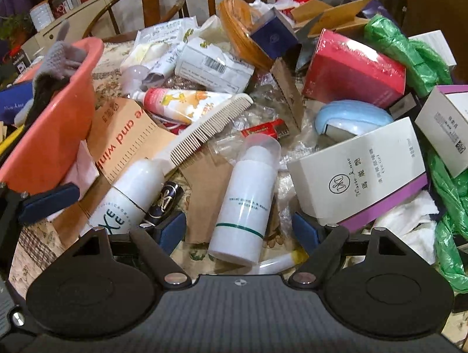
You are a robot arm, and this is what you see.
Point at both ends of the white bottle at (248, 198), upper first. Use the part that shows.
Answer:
(264, 134) and (230, 262)
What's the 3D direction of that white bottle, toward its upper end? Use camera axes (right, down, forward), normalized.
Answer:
x=0.26, y=-0.81, z=0.52
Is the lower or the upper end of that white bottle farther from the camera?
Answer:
upper
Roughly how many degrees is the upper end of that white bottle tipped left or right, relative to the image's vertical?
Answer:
15° right
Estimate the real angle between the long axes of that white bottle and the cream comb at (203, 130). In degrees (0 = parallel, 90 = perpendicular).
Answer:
39°
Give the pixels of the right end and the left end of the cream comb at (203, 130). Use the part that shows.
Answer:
(248, 95) and (158, 168)
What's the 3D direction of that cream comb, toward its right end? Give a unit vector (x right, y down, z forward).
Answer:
x=0.75, y=-0.65, z=0.09
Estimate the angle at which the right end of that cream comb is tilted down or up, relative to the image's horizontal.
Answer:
39° up
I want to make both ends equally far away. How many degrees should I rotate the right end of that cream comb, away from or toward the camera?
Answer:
turn it 7° toward the camera
